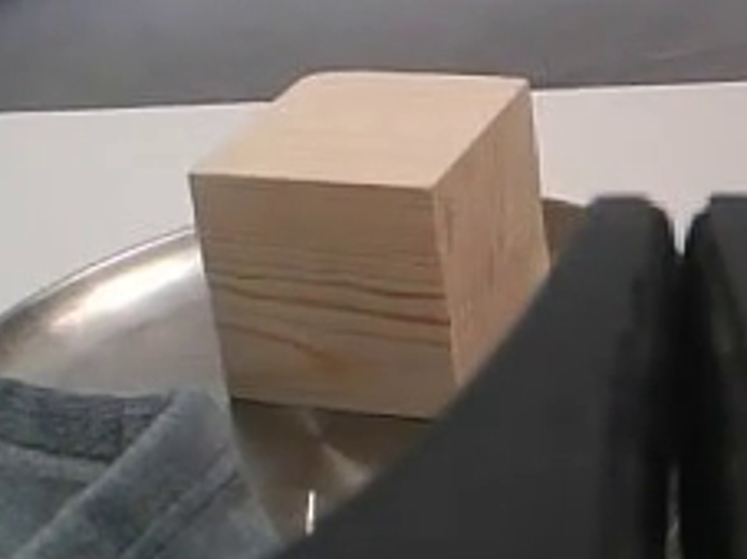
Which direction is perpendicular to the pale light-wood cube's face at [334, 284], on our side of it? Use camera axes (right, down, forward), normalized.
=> (-0.42, 0.51, -0.75)
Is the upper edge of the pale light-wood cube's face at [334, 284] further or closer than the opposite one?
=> closer
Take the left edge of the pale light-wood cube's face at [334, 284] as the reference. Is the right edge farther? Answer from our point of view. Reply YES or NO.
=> NO
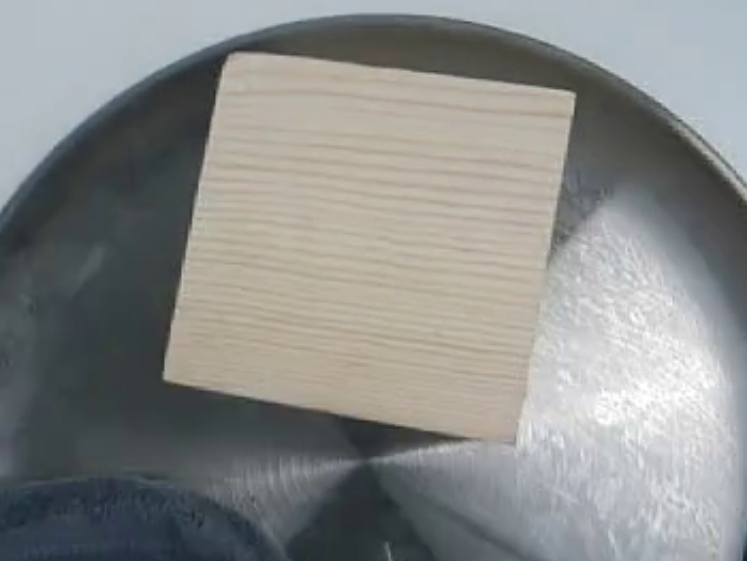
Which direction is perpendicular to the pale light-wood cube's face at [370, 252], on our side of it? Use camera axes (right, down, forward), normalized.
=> (-0.10, -0.11, -0.99)
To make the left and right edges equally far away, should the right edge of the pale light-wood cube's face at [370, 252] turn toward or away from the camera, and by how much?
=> turn it away from the camera by 6°
